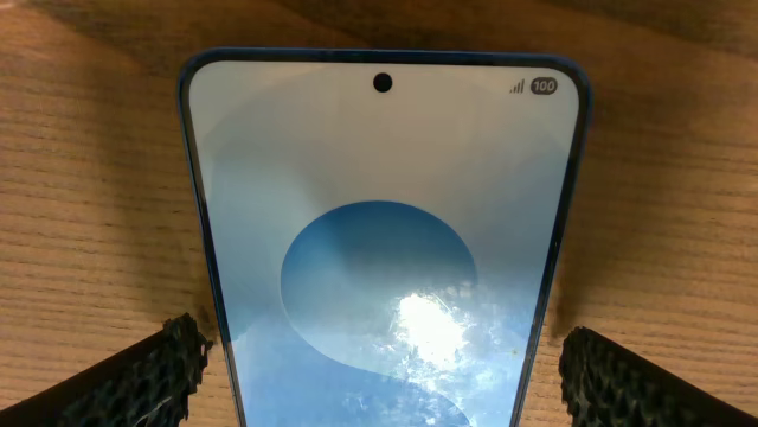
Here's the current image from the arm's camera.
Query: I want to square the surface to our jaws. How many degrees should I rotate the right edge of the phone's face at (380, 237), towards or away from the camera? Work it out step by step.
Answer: Normal (right, down, forward): x=0.01, y=0.38, z=-0.92
Line between the fingertips: x=1.00, y=0.01, z=-0.01
Result: Turn it 1° towards the camera
